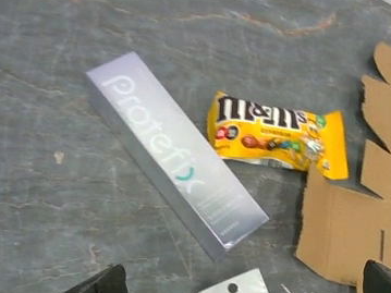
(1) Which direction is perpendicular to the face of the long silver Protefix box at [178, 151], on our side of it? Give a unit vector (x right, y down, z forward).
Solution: (0.17, -0.46, -0.87)
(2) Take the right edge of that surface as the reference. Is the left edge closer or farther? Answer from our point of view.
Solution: closer
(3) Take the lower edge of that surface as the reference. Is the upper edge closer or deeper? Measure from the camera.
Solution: deeper
